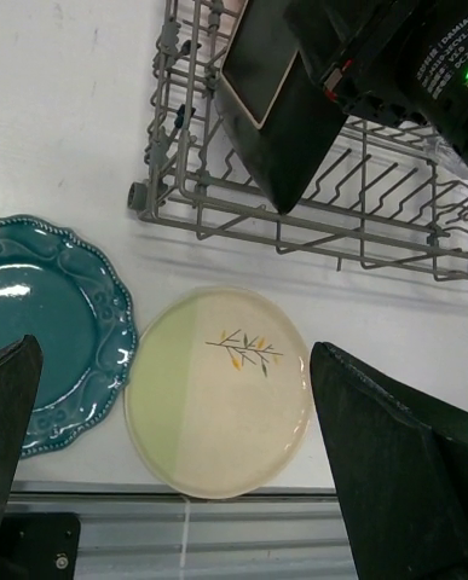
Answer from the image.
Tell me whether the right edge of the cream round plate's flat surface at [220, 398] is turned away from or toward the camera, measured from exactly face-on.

Away from the camera

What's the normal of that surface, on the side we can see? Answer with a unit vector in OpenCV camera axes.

[0.44, -0.09, -0.89]

